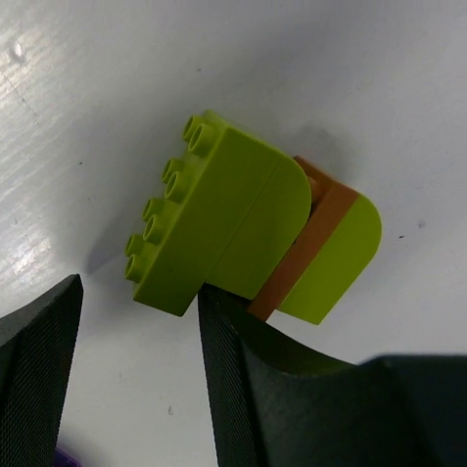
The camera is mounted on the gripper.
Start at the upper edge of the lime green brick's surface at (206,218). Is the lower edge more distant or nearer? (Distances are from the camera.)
more distant

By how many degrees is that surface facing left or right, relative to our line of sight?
right by 10°

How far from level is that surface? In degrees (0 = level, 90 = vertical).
1°

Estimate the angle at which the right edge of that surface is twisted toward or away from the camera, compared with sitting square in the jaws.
away by 3°

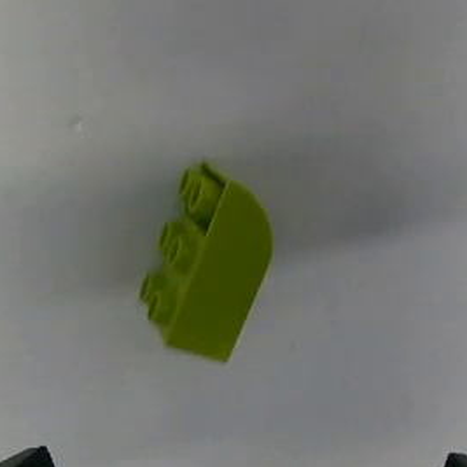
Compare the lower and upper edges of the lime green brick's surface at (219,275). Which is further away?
lower

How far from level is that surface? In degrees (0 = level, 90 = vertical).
3°

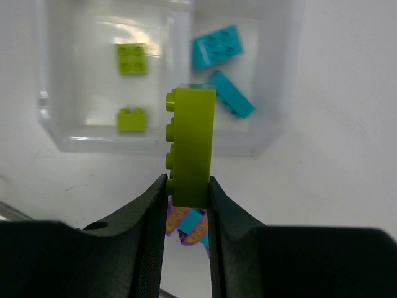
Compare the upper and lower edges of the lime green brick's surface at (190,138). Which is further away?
lower

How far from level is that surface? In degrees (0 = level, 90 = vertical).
14°

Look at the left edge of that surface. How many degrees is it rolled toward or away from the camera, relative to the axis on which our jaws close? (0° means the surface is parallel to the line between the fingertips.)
away by 1°

